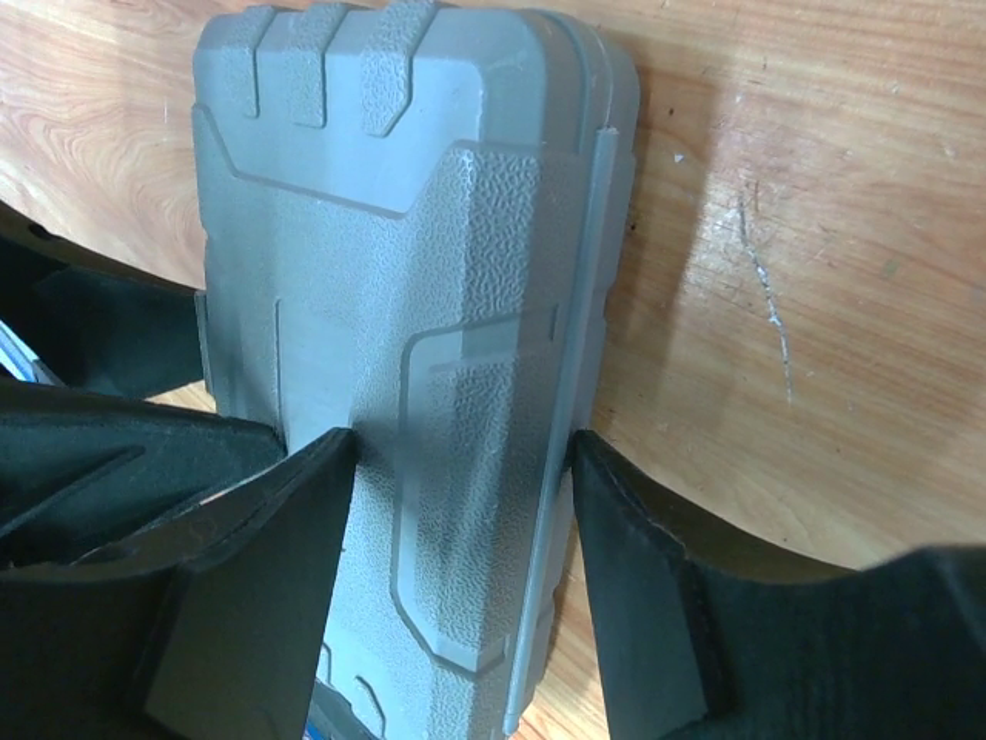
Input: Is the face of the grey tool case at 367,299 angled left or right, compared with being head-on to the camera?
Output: left
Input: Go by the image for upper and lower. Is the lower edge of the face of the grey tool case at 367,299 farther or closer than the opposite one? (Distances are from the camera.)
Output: farther
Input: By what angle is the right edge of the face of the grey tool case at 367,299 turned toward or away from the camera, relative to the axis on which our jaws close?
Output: toward by 41 deg
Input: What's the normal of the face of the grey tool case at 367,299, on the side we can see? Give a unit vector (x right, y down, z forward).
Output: [-0.65, 0.24, -0.72]
